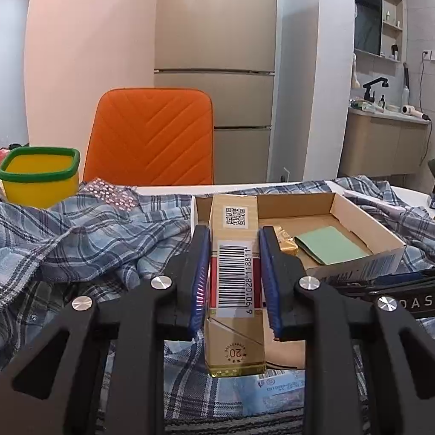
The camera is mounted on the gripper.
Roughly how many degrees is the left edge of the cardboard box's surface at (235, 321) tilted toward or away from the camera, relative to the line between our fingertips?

7° toward the camera

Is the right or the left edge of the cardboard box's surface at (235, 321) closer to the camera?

the left edge

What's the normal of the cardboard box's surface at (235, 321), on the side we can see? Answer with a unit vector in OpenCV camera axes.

x=0.10, y=-0.45, z=-0.89

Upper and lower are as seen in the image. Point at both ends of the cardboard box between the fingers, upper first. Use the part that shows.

(233, 194) and (236, 376)

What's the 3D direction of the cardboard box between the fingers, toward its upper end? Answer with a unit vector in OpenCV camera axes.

x=0.02, y=-0.87, z=0.49

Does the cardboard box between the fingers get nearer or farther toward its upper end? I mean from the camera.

farther

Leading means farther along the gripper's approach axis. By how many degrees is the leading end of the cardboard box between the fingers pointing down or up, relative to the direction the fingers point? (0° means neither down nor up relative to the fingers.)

34° up

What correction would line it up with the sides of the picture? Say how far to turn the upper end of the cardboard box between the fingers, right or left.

turn it 1° right

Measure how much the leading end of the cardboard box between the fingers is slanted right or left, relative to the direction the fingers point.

0°

